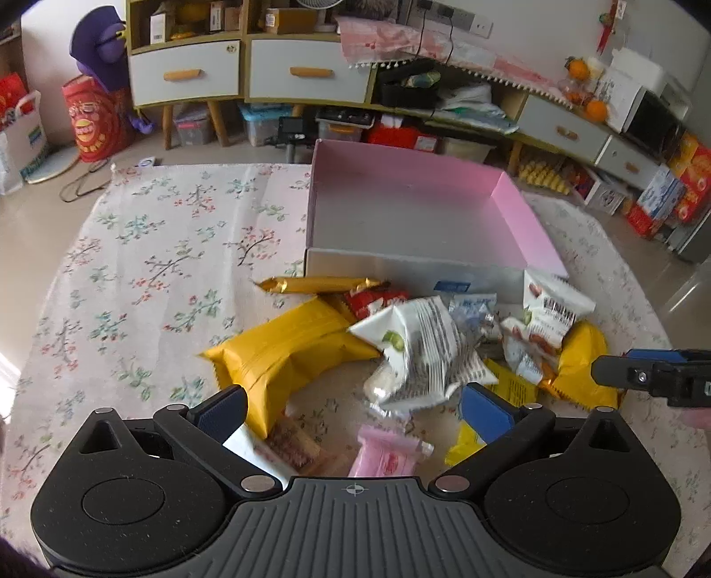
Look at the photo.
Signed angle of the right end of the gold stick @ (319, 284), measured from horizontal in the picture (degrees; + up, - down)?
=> 1
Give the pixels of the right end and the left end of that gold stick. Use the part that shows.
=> (382, 284) and (257, 286)
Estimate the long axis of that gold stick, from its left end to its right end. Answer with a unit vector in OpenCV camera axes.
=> (1.00, -0.01, 0.02)
